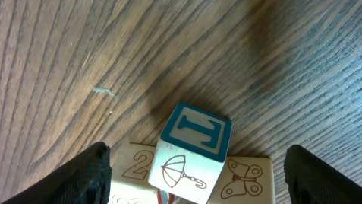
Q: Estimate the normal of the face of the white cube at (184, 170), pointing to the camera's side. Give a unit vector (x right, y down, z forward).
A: (-0.30, 0.52, -0.80)
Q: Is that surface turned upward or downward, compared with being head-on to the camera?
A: Down
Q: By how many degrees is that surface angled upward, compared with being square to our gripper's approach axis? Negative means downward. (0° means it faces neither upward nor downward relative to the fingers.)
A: 0
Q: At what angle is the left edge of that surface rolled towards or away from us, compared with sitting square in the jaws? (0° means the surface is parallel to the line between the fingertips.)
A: Away by 13 degrees
